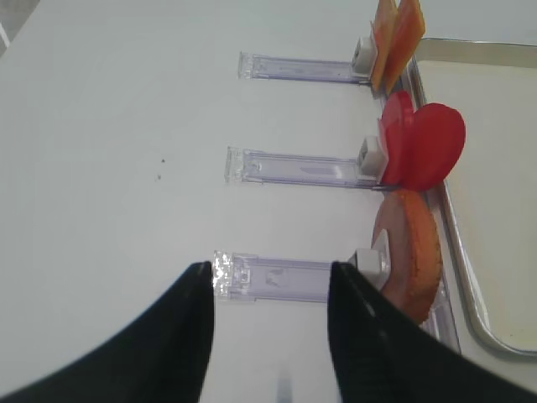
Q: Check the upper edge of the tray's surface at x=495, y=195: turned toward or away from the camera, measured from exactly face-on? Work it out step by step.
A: Normal (right, down, forward): x=0.00, y=-0.55, z=-0.84
Result: away
